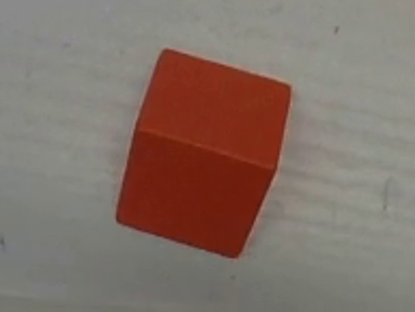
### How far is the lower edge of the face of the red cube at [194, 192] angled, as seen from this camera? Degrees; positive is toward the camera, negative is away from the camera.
-38

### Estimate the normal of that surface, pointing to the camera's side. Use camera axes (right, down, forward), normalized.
(-0.18, 0.58, -0.80)

